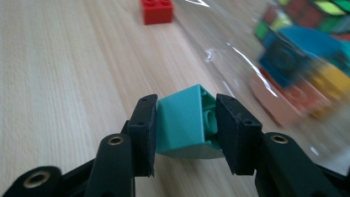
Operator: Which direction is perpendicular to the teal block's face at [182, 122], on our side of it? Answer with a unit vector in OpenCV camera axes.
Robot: [-0.55, -0.41, -0.73]
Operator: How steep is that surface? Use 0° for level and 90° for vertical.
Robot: 40°.
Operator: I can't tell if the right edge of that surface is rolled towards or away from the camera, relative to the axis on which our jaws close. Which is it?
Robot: Towards.
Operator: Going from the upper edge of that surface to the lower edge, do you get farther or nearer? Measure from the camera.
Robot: Nearer.
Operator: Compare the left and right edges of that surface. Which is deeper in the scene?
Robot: Left.
